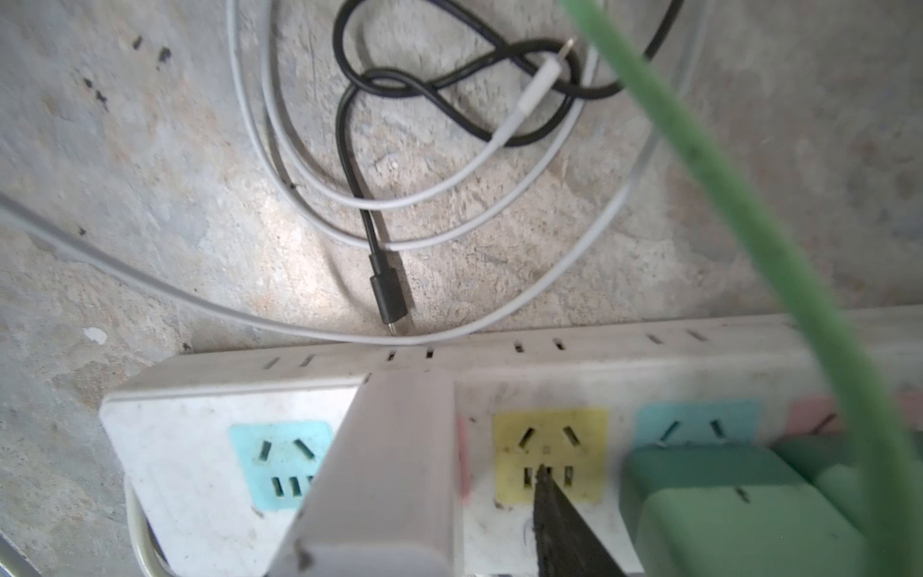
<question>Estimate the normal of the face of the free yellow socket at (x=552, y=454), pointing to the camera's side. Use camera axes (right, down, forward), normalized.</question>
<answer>(-0.01, 0.26, -0.97)</answer>
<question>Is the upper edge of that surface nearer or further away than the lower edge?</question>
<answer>Nearer</answer>
